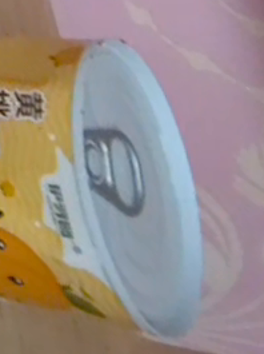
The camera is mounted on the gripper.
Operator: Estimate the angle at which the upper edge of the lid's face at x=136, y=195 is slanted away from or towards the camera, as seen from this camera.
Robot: Away from the camera by 6 degrees.
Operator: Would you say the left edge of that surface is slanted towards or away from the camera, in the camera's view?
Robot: Towards the camera.
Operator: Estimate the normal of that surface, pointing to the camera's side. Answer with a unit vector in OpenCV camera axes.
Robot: x=0.92, y=-0.05, z=-0.40
